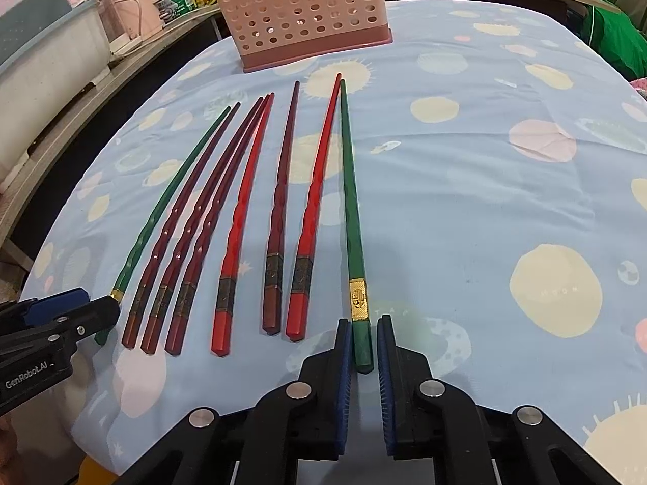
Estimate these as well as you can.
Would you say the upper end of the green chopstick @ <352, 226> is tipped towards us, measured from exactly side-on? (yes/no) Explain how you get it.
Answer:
Ends: upper <342, 79>; lower <365, 373>
Axis, lower to upper (right, down, forward): x=-0.01, y=-0.80, z=0.60
Result: No
